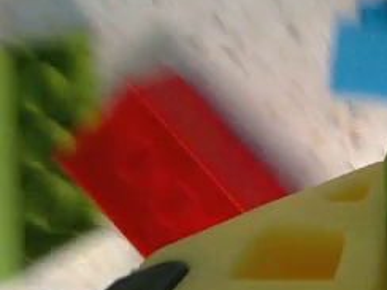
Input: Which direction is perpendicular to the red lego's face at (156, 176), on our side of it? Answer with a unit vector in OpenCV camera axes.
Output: (-0.56, 0.28, -0.78)
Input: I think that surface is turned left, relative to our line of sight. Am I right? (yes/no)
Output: yes
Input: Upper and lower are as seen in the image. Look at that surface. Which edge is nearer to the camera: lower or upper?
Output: the upper edge
